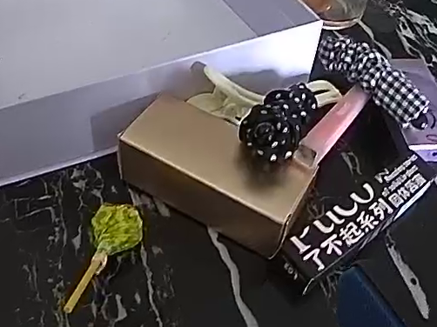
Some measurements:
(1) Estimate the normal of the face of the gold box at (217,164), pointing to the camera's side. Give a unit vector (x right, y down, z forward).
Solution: x=0.11, y=-0.62, z=-0.78
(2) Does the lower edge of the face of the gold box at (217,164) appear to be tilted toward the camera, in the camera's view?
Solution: yes
